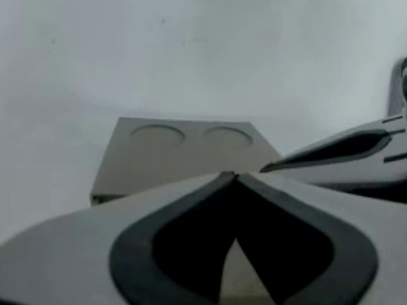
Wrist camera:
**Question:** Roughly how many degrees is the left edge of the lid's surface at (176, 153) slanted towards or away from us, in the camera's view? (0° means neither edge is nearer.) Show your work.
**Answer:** Normal (right, down, forward): (0.12, -0.85, -0.52)
Result: Towards by 8°

